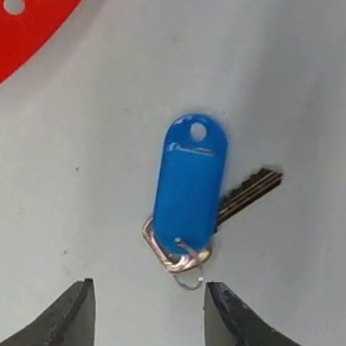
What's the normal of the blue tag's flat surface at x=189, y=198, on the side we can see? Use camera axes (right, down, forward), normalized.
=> [-0.30, 0.15, -0.94]
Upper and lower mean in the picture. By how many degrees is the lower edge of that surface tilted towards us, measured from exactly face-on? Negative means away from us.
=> -11
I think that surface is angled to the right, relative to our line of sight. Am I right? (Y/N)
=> N
